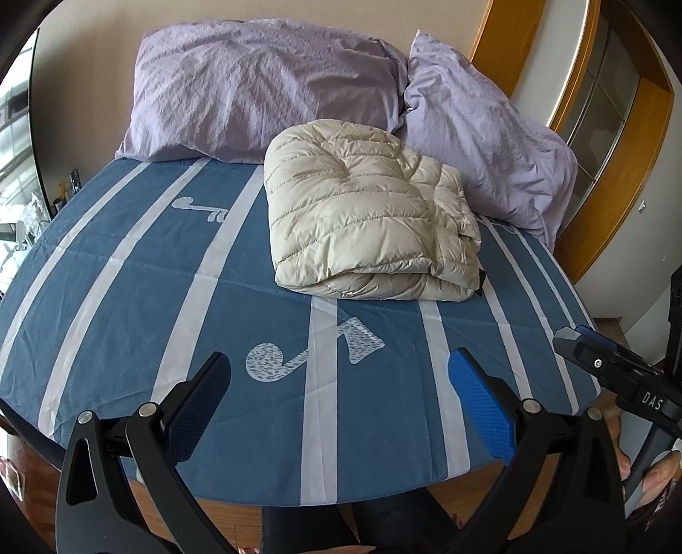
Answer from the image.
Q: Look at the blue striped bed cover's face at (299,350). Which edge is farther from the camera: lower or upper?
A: upper
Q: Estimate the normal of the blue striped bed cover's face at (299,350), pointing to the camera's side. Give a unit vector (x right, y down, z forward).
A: (0.25, -0.67, -0.70)
